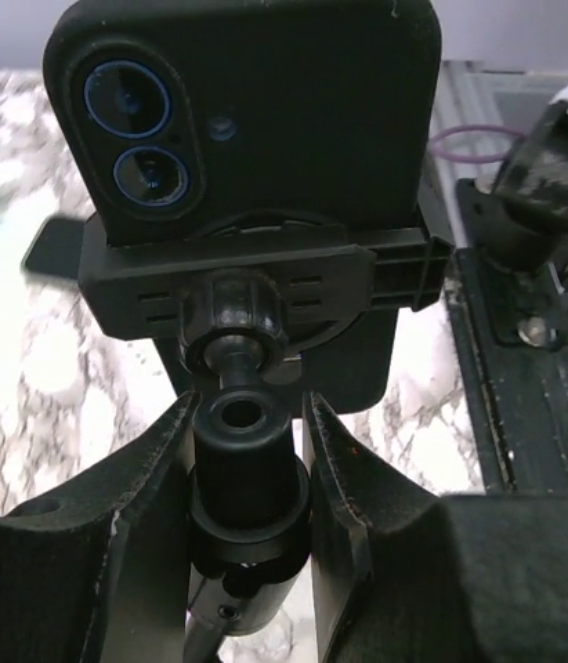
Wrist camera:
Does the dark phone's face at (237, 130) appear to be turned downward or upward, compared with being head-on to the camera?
downward
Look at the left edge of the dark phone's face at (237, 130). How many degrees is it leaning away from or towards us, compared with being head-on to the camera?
towards us by 4°
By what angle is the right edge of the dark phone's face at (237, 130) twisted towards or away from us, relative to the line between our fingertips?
away from us by 7°
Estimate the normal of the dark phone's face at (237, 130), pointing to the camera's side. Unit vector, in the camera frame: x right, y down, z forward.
[0.13, 0.74, -0.66]
